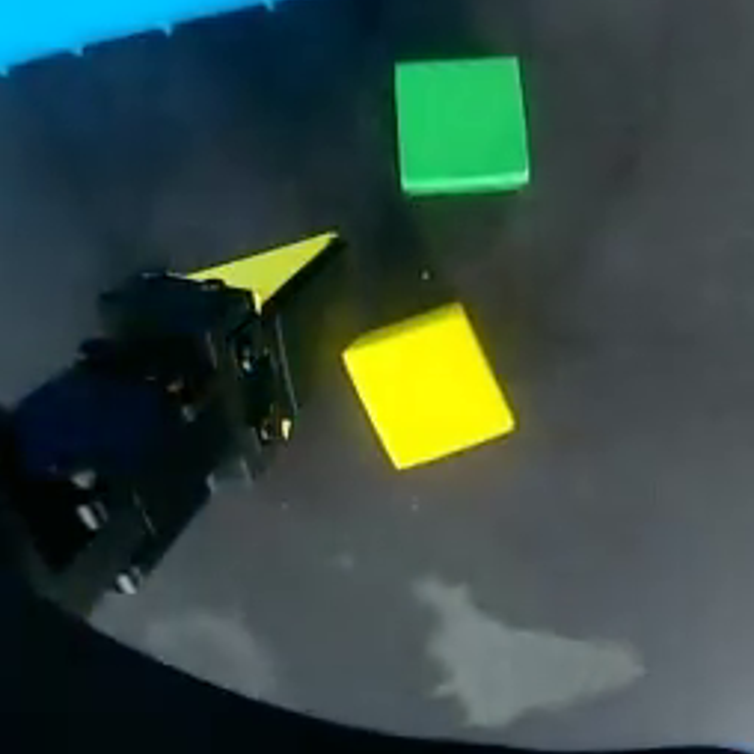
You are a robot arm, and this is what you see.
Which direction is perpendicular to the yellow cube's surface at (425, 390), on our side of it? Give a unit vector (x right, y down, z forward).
(-0.14, 0.27, -0.95)

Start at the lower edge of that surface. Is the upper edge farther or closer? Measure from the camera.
Closer.

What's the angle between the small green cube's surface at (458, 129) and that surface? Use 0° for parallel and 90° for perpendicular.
5°.

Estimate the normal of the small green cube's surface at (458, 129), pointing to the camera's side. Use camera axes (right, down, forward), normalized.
(-0.20, 0.19, -0.96)

